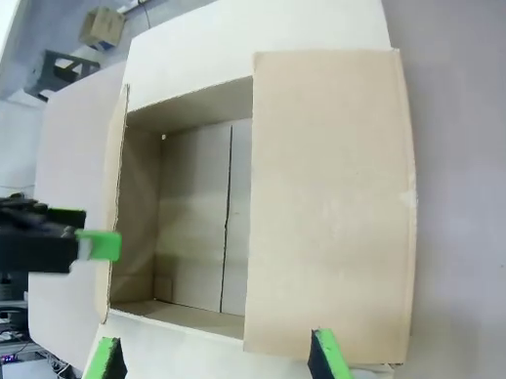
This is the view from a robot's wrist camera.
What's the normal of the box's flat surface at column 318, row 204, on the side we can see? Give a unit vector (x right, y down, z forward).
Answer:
x=-0.23, y=-0.18, z=-0.96
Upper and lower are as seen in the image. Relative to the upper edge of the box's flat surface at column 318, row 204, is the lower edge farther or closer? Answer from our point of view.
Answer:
closer
